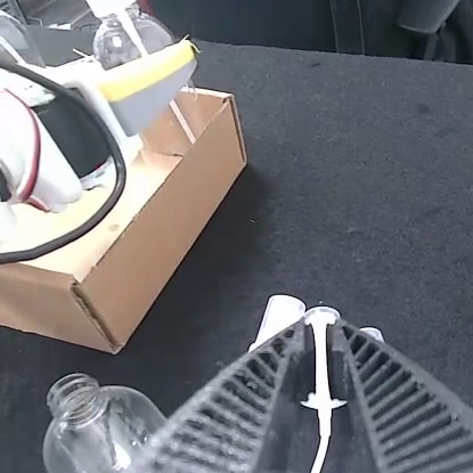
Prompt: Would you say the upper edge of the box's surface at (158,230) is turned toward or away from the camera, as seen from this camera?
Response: toward the camera

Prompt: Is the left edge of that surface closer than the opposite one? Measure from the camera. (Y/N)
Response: Y

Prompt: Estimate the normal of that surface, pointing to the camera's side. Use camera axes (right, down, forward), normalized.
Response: (0.89, 0.14, -0.42)

